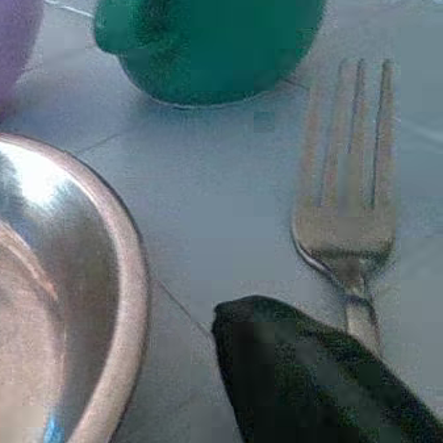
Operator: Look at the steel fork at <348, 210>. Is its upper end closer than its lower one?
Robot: no
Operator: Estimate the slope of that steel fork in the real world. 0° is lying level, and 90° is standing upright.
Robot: 0°
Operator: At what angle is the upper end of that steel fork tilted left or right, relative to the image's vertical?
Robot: 1° left
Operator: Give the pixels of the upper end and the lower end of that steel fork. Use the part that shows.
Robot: <347, 60> and <350, 351>
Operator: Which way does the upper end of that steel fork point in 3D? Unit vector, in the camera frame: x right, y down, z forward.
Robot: (0.13, -0.55, 0.82)
